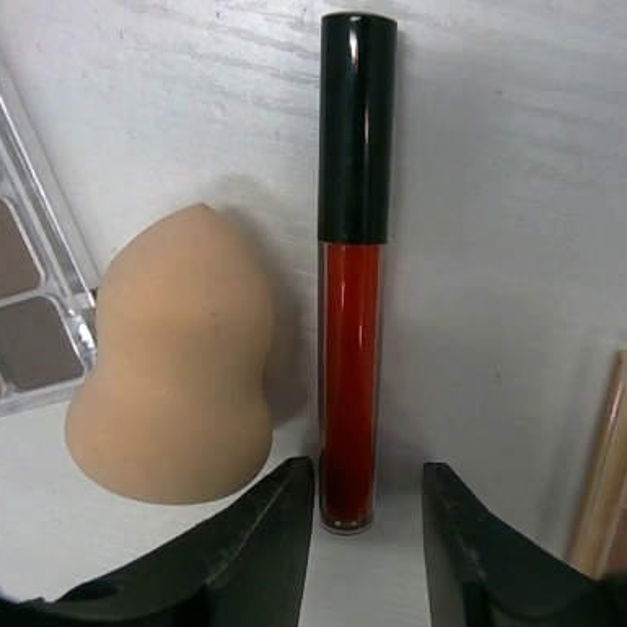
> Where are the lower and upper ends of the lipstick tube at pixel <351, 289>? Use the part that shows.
<344, 533> and <359, 14>
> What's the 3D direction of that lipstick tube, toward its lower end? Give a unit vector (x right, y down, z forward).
(-0.01, 0.95, 0.32)
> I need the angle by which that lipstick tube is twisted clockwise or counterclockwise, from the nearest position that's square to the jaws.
3 degrees clockwise.
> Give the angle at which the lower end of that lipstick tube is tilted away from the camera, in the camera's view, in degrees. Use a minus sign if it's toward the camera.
19
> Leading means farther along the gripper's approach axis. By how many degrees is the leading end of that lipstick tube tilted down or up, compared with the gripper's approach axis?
65 degrees up.
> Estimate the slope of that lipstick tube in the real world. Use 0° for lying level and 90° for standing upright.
3 degrees.
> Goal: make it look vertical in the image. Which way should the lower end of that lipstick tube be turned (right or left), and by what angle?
Turn it 2 degrees right.
